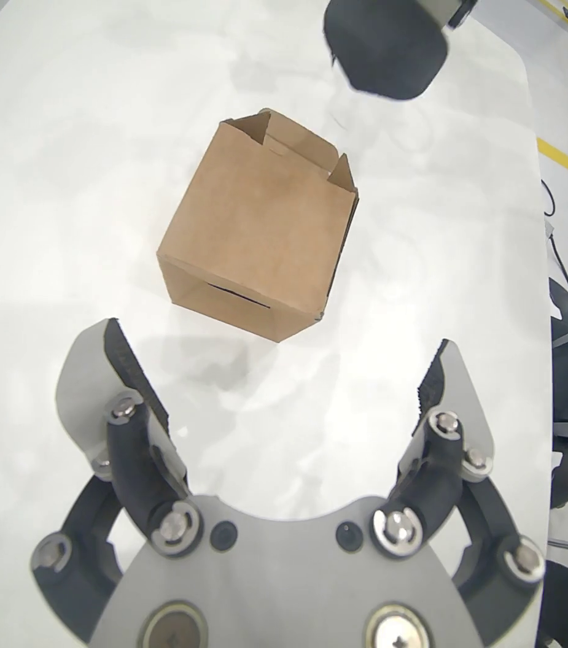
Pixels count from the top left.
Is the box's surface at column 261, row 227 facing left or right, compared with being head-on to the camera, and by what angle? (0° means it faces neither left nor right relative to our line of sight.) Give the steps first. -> Normal (right, down, forward): (0.29, -0.20, -0.94)
Result: right by 15 degrees
